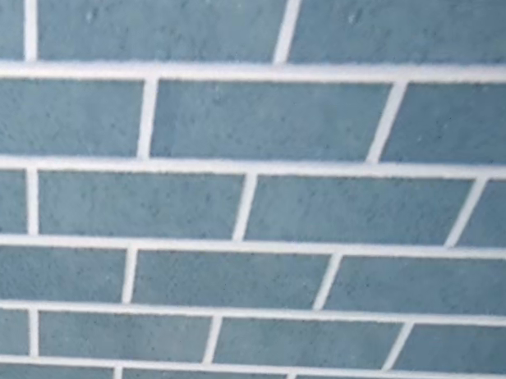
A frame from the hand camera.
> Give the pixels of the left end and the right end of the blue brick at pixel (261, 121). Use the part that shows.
(154, 121) and (379, 122)
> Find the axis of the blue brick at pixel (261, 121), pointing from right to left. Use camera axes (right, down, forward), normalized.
(-0.96, -0.09, -0.25)
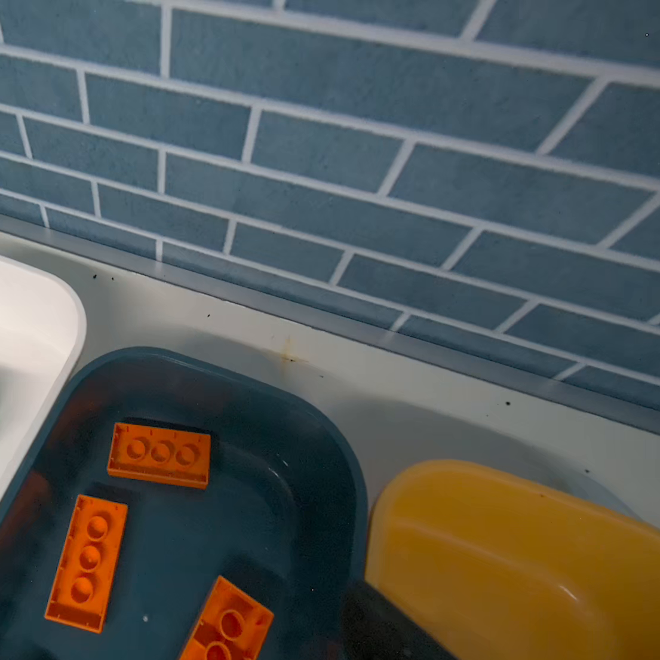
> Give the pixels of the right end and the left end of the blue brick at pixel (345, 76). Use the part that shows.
(561, 122) and (170, 40)
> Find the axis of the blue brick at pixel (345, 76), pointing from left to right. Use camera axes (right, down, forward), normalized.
(0.92, 0.33, 0.20)
